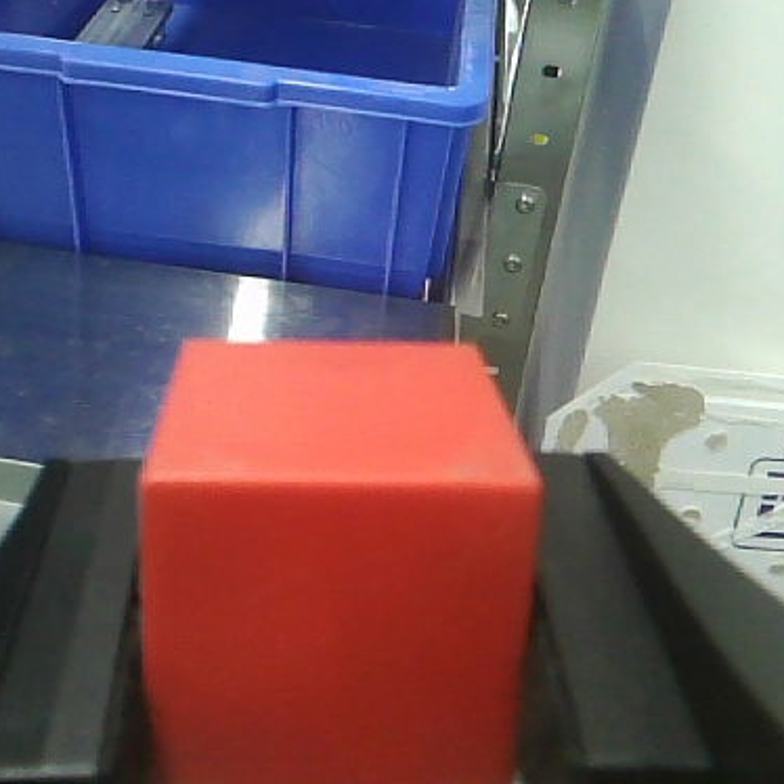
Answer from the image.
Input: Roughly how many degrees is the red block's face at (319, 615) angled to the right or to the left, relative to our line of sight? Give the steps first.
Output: Normal (right, down, forward): (0.13, 0.51, -0.85)
Result: 5 degrees right
